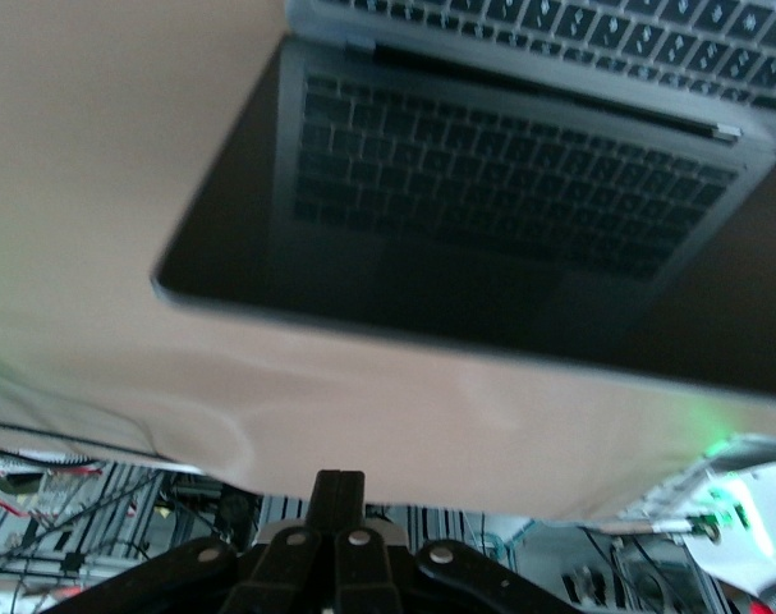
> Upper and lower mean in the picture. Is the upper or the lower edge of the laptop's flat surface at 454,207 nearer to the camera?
lower
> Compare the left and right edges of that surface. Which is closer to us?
left
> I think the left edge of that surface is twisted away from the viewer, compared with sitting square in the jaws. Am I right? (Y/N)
N
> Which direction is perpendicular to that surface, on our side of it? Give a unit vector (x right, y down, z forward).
(0.22, -0.72, -0.66)
